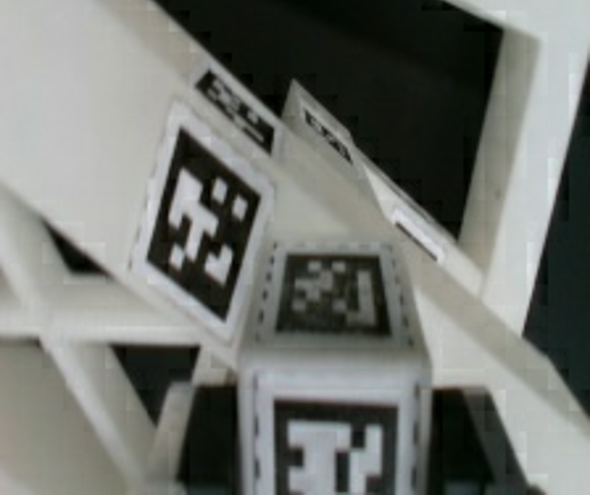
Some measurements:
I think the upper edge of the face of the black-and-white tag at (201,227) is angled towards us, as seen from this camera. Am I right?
yes

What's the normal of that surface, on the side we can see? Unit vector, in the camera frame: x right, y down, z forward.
x=0.01, y=0.29, z=-0.96

